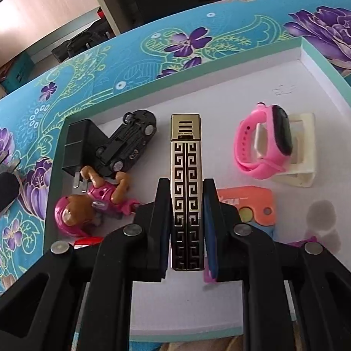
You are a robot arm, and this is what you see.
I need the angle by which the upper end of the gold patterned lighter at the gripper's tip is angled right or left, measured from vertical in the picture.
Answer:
0°.
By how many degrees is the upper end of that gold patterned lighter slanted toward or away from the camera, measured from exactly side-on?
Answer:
9° away.
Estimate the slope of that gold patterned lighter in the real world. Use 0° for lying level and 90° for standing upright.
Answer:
11°.
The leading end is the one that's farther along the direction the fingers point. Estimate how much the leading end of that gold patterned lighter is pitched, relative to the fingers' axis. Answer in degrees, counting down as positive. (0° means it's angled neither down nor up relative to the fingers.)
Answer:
-50
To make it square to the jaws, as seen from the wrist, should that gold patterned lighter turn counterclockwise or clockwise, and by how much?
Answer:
0°.
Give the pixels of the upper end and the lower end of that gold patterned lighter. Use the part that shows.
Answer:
186,114 and 187,270
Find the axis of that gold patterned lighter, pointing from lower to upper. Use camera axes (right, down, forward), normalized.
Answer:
(0.01, -0.98, 0.22)
